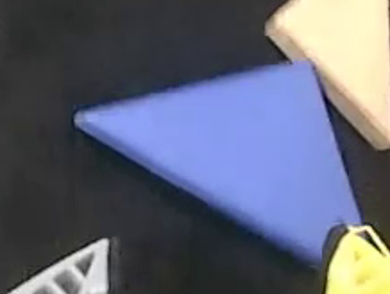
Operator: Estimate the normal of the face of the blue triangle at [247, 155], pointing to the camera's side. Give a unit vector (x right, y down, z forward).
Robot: (0.22, -0.16, -0.96)
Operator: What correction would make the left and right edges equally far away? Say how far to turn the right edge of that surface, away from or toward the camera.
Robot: turn it 17 deg toward the camera
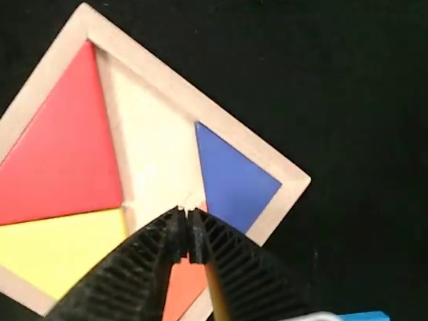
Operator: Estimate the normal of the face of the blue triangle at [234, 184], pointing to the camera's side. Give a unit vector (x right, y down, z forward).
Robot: (0.08, 0.08, -0.99)
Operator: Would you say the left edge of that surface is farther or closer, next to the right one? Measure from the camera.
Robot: closer
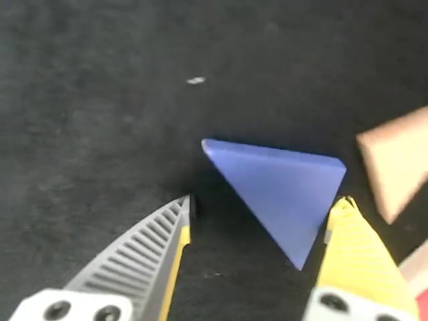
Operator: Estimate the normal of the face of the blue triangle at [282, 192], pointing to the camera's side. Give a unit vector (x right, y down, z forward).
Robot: (0.02, 0.48, -0.88)
